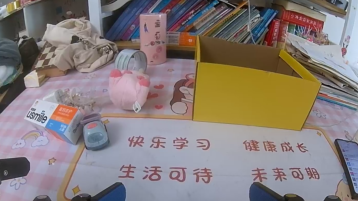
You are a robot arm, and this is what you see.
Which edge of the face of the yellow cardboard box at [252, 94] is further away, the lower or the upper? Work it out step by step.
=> Normal (right, down, forward): [-0.09, 0.55, -0.83]
Result: the lower edge
